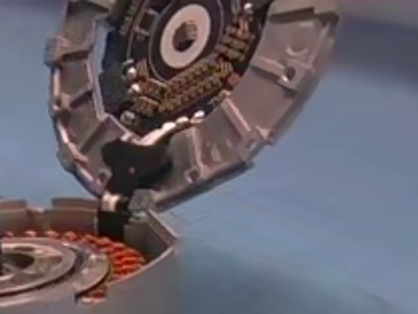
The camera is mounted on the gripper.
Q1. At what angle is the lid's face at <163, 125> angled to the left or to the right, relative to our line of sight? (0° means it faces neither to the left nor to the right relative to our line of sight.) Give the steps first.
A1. Normal (right, down, forward): [-0.28, -0.21, -0.94]
Result: 20° left.

